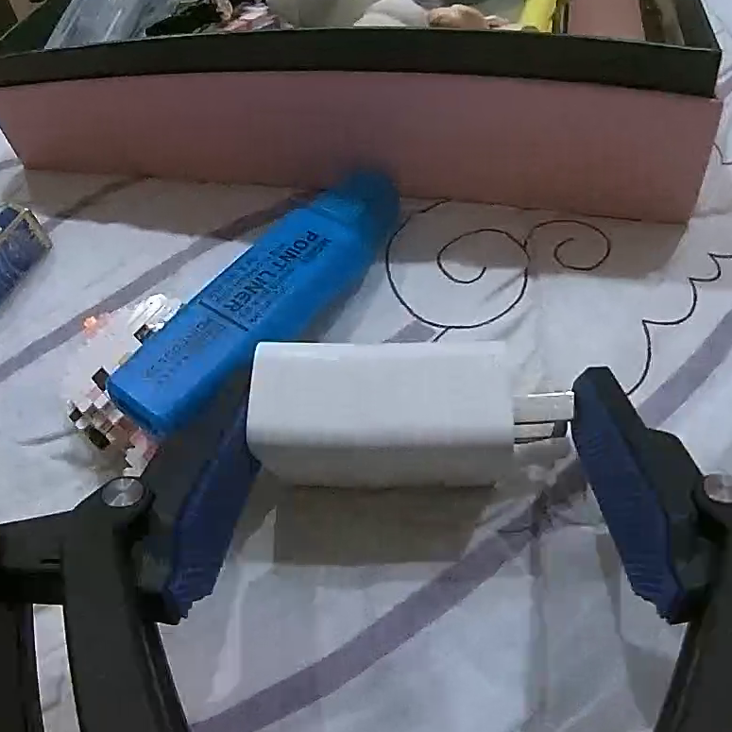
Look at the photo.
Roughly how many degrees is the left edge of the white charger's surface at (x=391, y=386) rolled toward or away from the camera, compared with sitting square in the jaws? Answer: 2° away
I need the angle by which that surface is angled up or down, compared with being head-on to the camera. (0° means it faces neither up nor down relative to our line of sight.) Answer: 18° up
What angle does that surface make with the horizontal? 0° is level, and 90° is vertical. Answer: 10°
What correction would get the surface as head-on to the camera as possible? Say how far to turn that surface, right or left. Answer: turn it 4° right
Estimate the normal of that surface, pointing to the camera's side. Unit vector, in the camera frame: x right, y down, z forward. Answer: [-0.10, -0.34, -0.93]
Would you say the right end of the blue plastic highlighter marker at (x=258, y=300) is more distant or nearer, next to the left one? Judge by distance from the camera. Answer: more distant
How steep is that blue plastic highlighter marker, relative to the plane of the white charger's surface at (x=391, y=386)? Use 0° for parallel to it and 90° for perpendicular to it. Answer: 20°
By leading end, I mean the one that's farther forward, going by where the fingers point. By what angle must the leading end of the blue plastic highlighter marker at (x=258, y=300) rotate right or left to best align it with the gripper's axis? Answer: turn it 31° left
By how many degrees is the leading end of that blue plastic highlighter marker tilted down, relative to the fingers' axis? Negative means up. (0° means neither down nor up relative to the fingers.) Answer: -19
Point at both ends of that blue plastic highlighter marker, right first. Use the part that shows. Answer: (x=394, y=186) and (x=126, y=416)
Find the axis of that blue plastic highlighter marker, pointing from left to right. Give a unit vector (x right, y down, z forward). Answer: [0.55, -0.63, 0.55]
